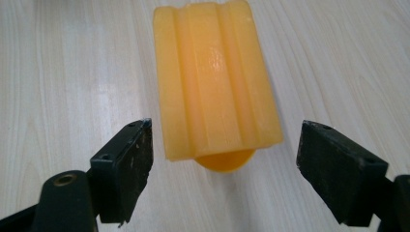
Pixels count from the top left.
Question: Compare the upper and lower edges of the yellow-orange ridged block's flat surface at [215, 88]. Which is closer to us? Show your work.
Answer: Normal (right, down, forward): x=0.00, y=-0.23, z=-0.97
Result: the lower edge

